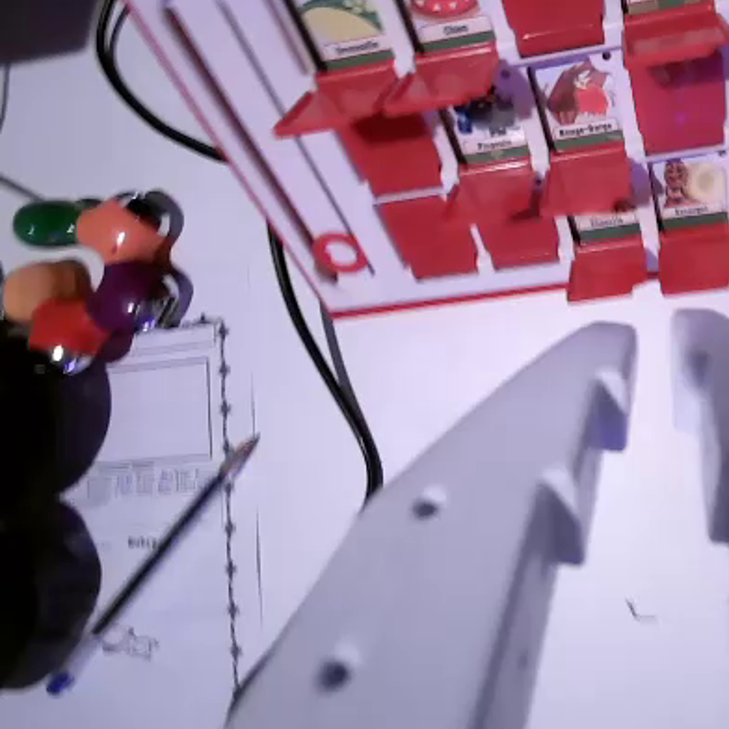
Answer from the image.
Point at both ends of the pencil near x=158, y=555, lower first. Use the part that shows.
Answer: x=50, y=694 and x=255, y=436
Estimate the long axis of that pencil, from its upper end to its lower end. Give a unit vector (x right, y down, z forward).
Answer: [-0.57, 0.74, 0.36]
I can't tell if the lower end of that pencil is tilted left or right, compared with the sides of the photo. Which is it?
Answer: Left.
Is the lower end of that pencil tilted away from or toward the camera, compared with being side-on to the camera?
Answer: Away.
